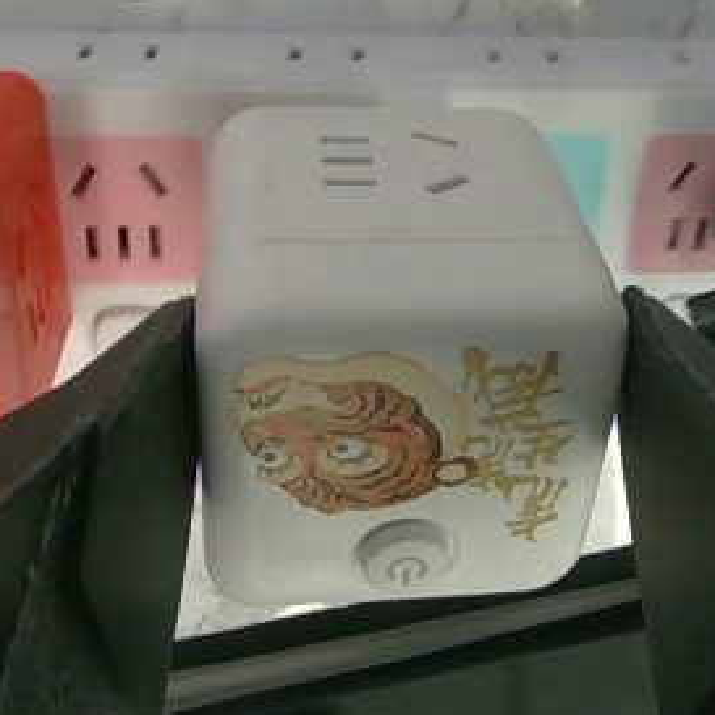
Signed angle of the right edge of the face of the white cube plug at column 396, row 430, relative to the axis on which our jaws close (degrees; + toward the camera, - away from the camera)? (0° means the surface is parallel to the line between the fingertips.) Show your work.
Normal (right, down, forward): x=0.09, y=0.59, z=-0.80
Line between the fingertips: x=1.00, y=0.00, z=-0.07
Result: -8

